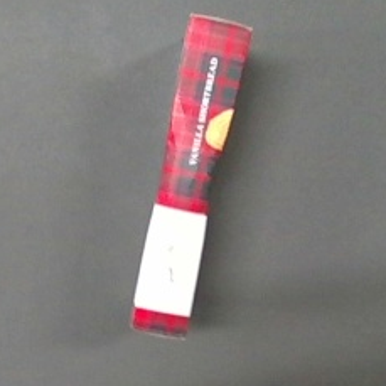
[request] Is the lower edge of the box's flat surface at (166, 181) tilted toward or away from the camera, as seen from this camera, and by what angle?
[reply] 3 degrees away
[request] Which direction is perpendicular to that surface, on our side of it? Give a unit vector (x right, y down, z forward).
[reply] [0.02, 0.07, -1.00]
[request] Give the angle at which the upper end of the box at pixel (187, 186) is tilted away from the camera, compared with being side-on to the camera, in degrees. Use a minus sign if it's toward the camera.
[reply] -3
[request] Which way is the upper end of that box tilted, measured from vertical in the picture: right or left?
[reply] right
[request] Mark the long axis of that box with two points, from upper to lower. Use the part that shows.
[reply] (221, 19) and (157, 334)
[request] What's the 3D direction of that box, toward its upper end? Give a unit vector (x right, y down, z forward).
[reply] [0.21, -0.98, -0.06]
